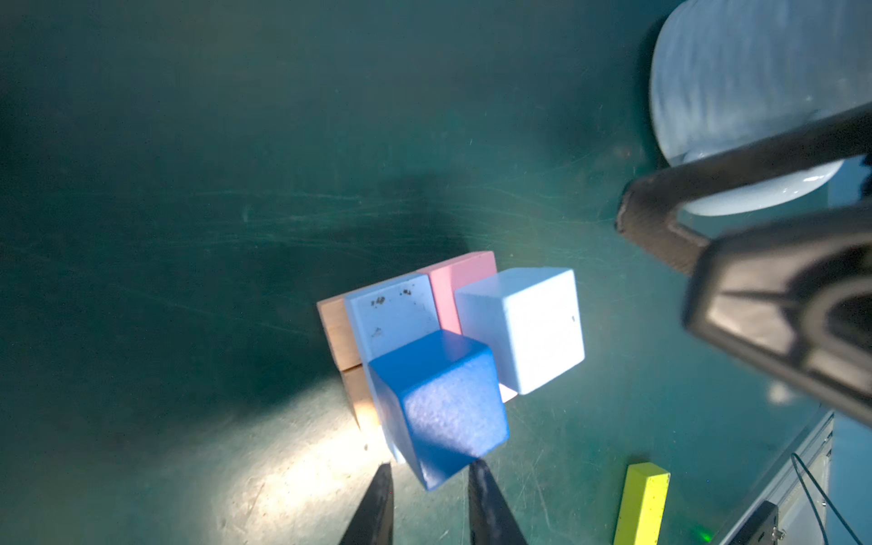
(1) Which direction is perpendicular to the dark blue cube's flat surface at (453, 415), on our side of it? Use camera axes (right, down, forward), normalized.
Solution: (0.43, -0.03, -0.90)
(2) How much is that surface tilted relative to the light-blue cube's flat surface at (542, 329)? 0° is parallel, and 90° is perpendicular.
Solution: 4°
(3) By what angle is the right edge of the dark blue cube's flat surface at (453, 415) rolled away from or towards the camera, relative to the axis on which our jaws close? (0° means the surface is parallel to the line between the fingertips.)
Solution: Away by 24°
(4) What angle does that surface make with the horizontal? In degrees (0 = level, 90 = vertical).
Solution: 4°
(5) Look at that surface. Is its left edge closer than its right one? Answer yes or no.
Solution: Yes
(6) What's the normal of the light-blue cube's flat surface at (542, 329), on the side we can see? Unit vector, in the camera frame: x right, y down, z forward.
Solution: (0.42, 0.03, -0.91)
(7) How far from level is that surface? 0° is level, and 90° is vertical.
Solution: 2°
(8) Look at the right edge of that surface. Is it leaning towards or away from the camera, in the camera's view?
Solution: Away
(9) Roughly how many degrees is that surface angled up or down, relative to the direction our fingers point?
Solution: Up by 20°
